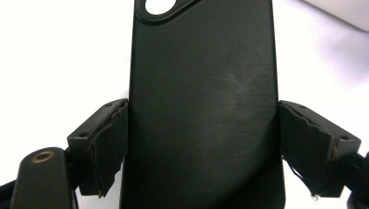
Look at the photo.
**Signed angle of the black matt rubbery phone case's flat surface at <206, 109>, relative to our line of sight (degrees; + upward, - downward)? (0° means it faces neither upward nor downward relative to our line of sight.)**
8

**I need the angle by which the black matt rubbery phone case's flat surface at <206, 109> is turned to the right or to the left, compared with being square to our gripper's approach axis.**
1° left

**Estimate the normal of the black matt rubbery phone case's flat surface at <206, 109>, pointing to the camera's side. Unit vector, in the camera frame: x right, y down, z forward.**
(-0.02, -0.17, -0.99)

